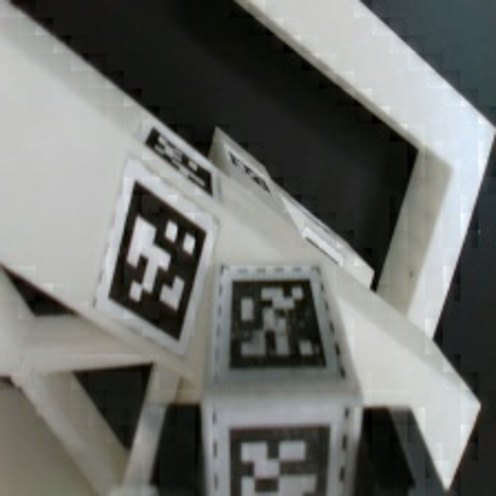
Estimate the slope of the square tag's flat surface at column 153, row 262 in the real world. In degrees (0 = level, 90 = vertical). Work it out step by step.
Normal (right, down, forward): [0.14, 0.28, -0.95]
Up: [0.17, 0.32, -0.93]
Result: 3 deg
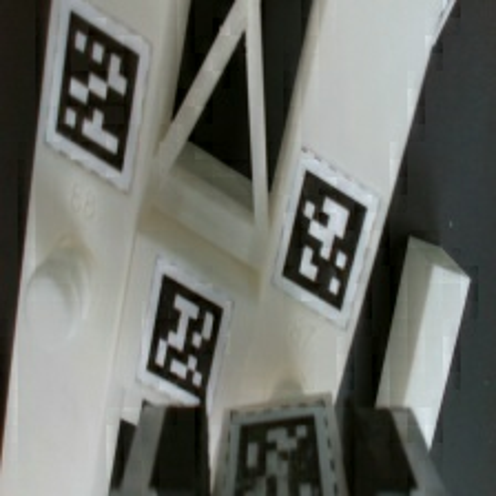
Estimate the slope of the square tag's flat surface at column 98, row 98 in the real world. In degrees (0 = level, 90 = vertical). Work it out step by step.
Normal (right, down, forward): [-0.01, 0.29, -0.96]
Up: [0.00, 0.30, -0.95]
Result: 1 deg
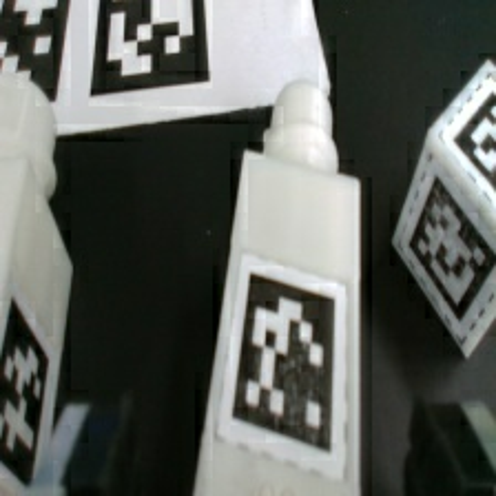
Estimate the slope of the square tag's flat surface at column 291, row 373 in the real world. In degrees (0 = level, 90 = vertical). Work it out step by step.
Normal (right, down, forward): [0.02, -0.58, -0.82]
Up: [0.02, -0.57, -0.82]
Result: 1 deg
